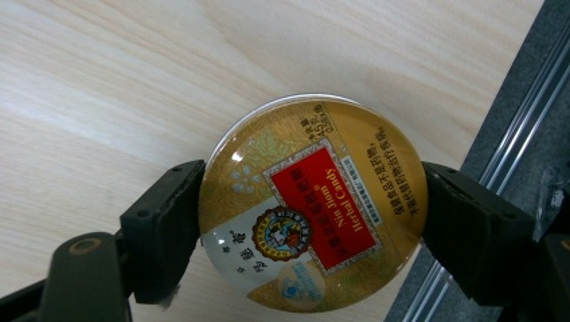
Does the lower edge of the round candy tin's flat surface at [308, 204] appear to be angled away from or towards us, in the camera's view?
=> away
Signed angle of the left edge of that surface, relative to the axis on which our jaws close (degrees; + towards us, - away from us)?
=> 4
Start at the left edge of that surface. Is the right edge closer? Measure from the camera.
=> no
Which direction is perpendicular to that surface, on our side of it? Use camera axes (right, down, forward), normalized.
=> (0.08, 0.22, -0.97)
